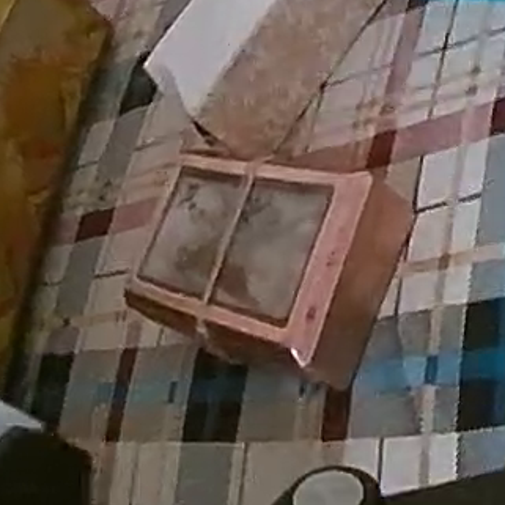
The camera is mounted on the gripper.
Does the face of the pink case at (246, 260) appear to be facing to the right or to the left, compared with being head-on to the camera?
to the left
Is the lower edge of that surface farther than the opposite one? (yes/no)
no
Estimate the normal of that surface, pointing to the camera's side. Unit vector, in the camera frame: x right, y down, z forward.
x=-0.71, y=-0.42, z=-0.57
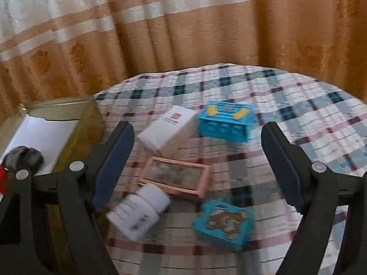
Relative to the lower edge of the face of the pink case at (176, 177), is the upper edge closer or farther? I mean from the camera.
farther
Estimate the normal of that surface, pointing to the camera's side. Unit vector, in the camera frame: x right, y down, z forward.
x=-0.20, y=-0.68, z=-0.71
